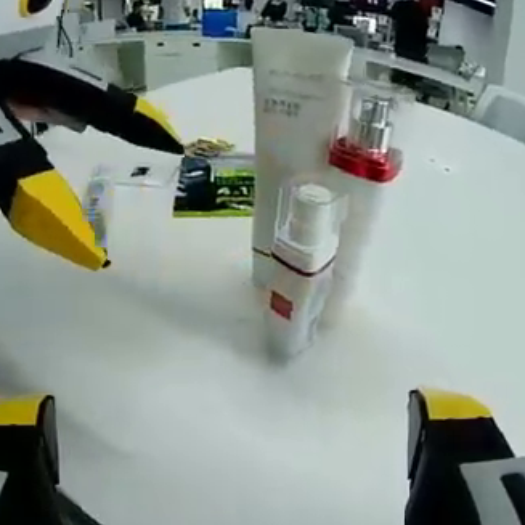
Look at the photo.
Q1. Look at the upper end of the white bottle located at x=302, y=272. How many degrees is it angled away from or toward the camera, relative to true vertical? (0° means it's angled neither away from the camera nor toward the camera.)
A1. away by 7°

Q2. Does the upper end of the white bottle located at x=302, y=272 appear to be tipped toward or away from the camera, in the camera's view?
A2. toward

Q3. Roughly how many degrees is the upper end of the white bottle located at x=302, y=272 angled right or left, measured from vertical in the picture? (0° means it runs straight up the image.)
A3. right by 11°

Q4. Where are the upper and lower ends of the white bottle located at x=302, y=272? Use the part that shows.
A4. x=317, y=184 and x=284, y=359

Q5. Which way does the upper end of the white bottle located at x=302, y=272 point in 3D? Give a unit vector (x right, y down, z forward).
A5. (0.08, -0.82, -0.57)

